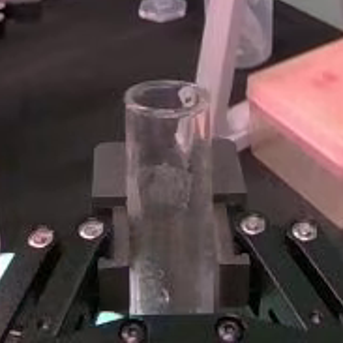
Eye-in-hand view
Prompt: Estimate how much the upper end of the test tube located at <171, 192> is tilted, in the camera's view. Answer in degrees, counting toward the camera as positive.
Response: 15

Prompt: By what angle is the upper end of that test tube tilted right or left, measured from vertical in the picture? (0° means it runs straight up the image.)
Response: right by 1 degree

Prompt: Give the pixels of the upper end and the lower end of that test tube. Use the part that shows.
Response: <172, 81> and <169, 315>

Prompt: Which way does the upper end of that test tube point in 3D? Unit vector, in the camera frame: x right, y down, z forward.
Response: x=0.03, y=-0.97, z=-0.22

